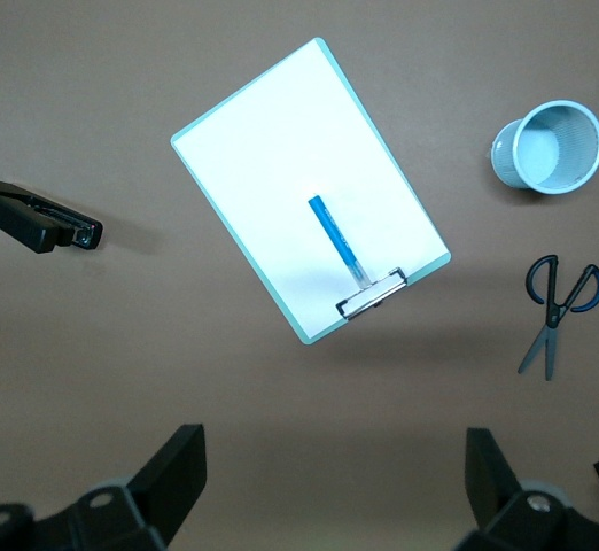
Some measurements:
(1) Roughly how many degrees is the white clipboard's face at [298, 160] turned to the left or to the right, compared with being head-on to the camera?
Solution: Left by 11 deg.
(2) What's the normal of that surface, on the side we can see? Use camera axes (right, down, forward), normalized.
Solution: x=-0.19, y=0.16, z=-0.97
